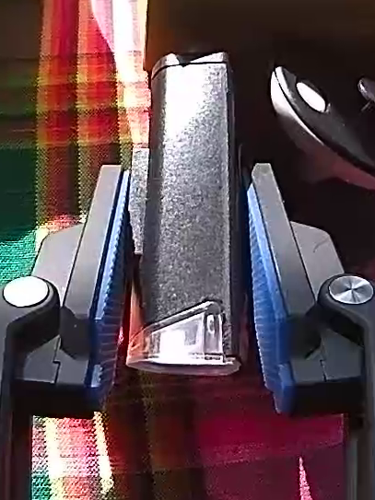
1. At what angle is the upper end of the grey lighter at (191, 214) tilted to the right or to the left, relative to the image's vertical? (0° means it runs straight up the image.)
Right by 1°
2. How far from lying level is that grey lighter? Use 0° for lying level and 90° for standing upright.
2°
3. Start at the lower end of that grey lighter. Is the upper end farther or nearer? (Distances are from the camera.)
Farther
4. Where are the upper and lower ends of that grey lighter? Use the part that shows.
(192, 53) and (189, 375)
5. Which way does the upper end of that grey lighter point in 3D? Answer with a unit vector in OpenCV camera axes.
(0.01, -0.96, 0.26)
